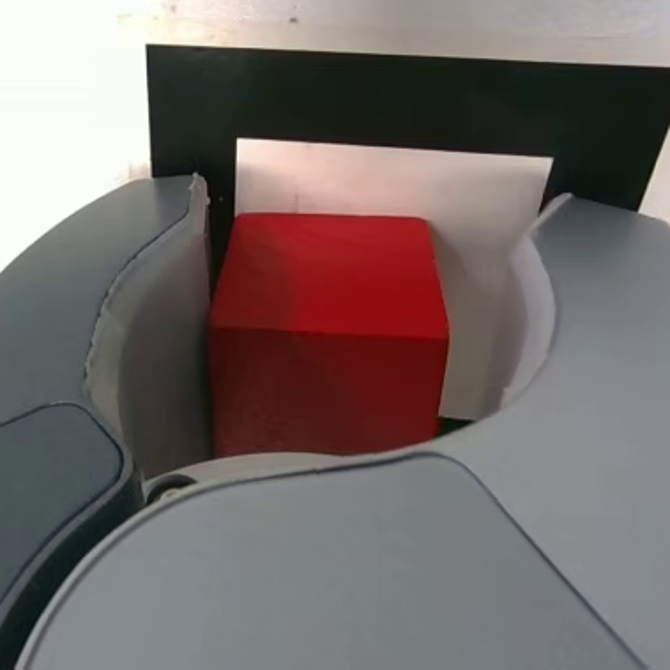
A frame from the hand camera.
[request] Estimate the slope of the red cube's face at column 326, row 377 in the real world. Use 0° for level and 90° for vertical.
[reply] 4°
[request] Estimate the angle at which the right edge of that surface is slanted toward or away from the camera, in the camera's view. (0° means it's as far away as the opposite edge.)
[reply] away from the camera by 1°
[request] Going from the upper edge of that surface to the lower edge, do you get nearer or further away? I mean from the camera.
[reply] further away
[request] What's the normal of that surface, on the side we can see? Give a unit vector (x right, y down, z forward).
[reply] (0.02, 0.56, -0.83)
